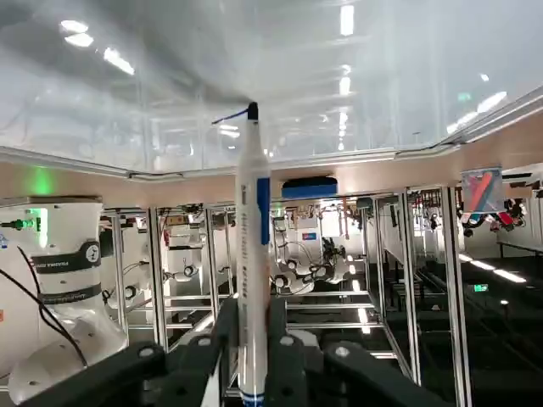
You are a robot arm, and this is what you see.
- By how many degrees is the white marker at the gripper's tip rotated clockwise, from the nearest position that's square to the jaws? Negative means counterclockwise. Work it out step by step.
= Ends: upper (253, 102); lower (251, 406)
Axis, lower to upper (right, down, forward): [0.01, -1.00, -0.07]
Fingers: [0.02, -0.11, 0.99]
Result: 1
